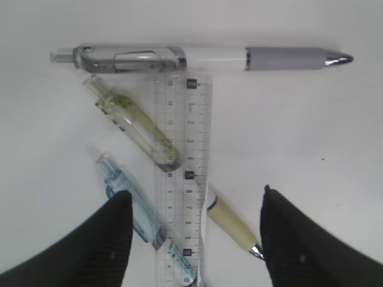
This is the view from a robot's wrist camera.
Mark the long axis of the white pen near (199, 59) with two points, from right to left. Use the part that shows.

(352, 59) and (50, 58)

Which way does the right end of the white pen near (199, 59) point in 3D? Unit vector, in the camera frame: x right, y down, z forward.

(0.99, -0.02, 0.10)

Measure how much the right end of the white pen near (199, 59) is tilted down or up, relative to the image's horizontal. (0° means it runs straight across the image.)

0°

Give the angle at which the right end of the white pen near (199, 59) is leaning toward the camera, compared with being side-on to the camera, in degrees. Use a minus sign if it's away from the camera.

-9

